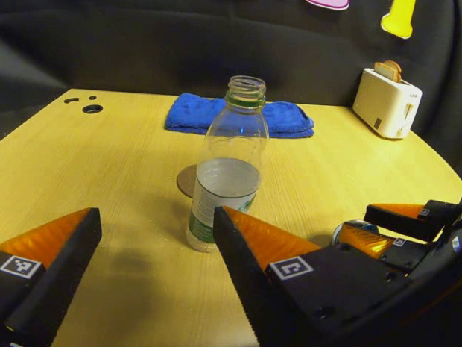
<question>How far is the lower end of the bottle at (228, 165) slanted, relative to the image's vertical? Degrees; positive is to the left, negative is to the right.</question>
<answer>21</answer>
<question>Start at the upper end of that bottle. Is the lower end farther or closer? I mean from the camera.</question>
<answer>Farther</answer>
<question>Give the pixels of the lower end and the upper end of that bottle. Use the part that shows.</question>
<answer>(190, 248) and (256, 78)</answer>
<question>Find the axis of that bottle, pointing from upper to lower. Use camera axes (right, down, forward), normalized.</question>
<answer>(-0.28, 0.79, 0.54)</answer>
